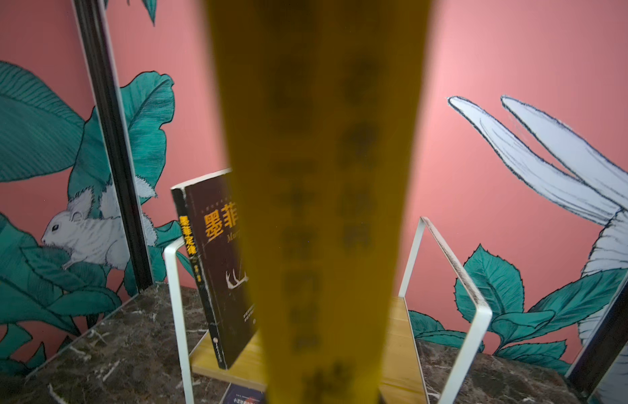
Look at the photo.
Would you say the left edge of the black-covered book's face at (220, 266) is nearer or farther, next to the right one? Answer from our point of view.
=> Nearer
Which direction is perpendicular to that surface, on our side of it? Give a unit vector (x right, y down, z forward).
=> (0.95, -0.02, -0.31)
